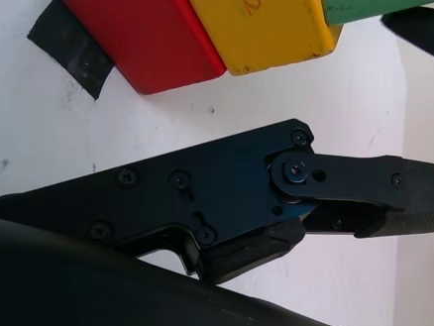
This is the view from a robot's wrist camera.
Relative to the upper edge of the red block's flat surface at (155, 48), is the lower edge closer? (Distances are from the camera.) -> no
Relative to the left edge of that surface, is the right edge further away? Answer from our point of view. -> no
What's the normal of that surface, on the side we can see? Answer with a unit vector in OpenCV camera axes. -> (-0.32, 0.77, -0.55)
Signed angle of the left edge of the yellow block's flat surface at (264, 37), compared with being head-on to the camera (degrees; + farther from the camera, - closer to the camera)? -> 17
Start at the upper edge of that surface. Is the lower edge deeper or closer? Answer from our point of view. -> deeper
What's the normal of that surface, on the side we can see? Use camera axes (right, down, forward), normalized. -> (-0.28, 0.77, -0.57)
